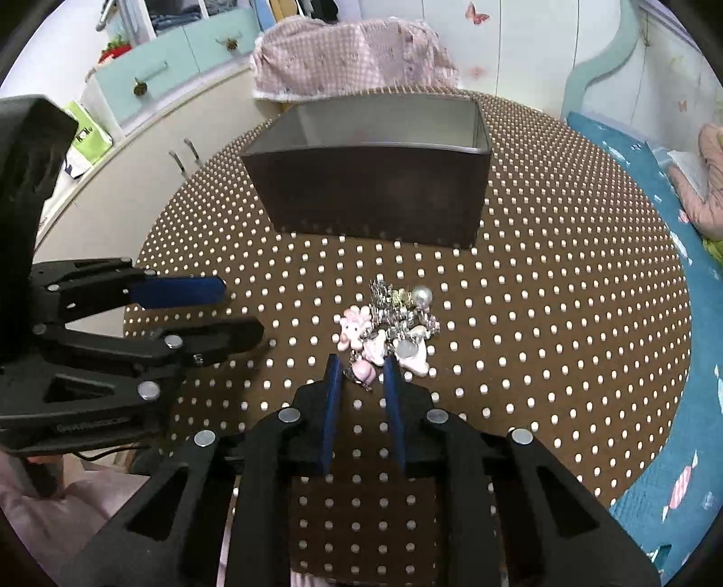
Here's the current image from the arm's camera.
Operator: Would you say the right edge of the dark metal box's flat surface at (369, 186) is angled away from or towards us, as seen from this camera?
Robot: towards us
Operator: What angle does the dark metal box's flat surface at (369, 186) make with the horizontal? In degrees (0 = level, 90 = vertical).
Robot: 90 deg
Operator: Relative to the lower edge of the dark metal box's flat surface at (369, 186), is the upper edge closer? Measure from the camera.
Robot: yes
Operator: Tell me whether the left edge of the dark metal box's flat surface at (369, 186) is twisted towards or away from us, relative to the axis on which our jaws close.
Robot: away from us
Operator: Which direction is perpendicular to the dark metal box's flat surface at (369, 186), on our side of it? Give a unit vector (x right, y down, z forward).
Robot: (-0.25, 0.82, -0.50)
